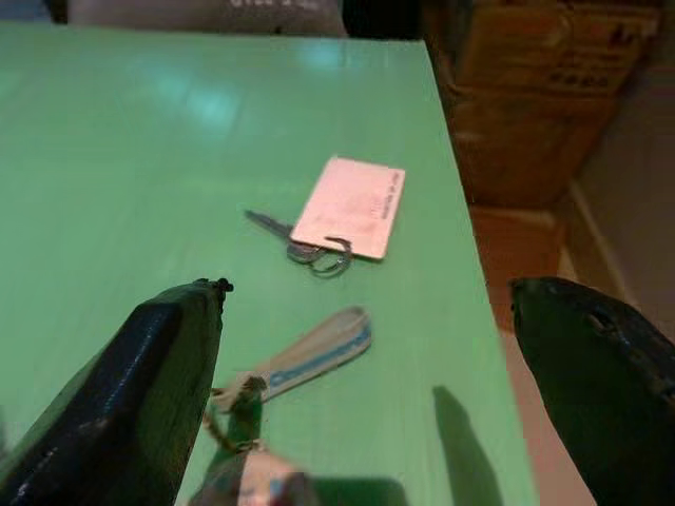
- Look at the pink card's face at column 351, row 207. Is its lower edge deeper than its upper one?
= No
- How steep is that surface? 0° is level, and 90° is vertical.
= 1 deg
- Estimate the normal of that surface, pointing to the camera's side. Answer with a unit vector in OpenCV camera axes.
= [0.03, -0.67, -0.74]
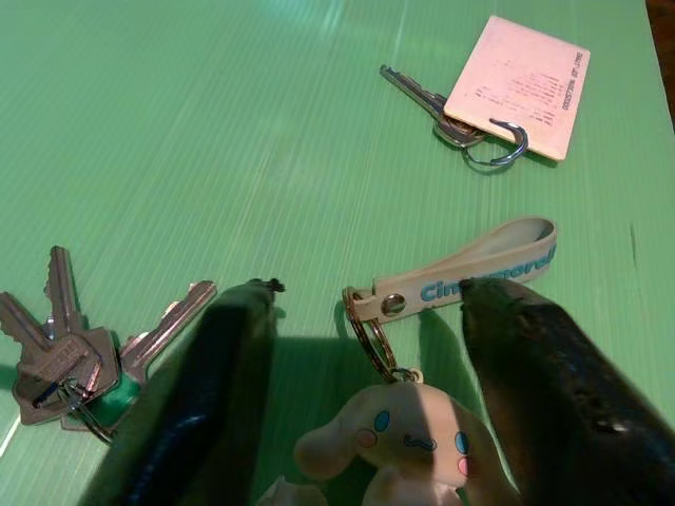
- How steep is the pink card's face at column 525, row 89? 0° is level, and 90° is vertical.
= 1 deg
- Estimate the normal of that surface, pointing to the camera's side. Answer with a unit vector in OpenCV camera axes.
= [0.10, -0.47, -0.88]
